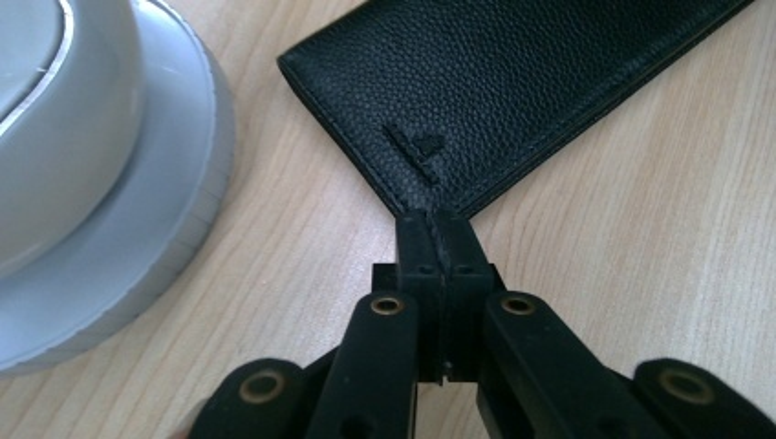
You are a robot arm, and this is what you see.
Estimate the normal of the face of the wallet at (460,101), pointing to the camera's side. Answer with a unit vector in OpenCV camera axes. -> (-0.05, -0.27, -0.96)
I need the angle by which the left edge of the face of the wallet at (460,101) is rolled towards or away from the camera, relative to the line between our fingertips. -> 3 degrees away from the camera
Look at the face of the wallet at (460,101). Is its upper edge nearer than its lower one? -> No
